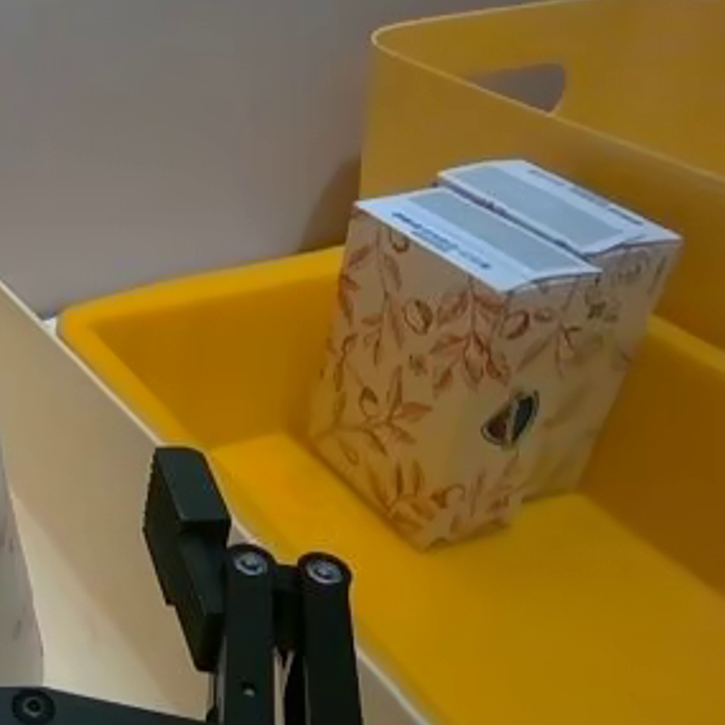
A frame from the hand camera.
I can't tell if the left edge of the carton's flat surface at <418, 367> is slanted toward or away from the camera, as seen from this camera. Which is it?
away
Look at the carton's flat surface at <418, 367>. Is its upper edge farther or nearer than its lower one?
nearer
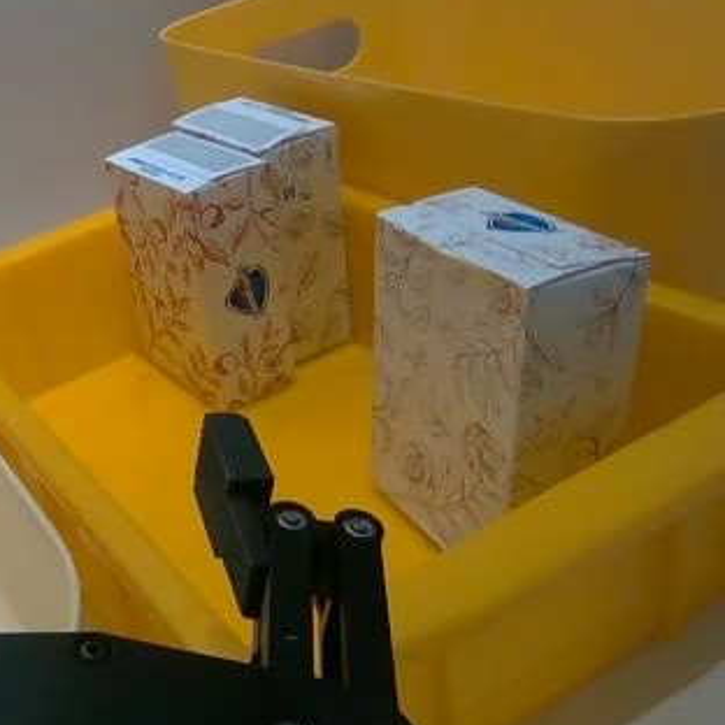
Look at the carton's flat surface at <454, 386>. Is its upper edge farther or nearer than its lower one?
nearer
